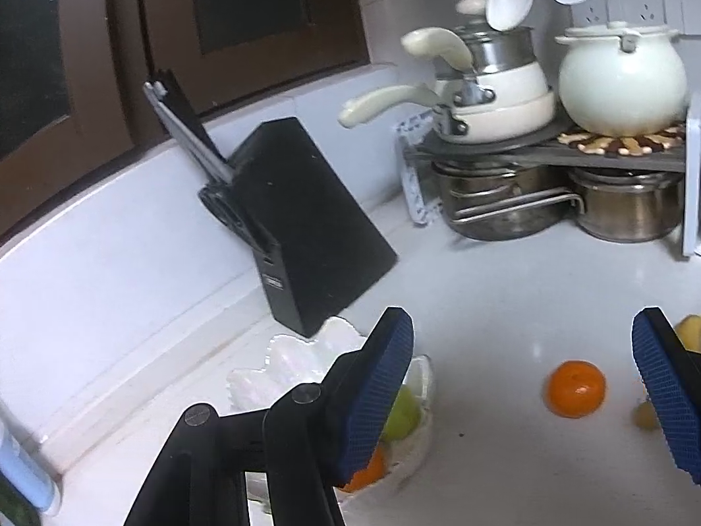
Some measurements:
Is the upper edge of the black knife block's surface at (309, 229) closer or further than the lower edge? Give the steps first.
Normal (right, down, forward): [0.61, 0.20, -0.76]
Result: Closer
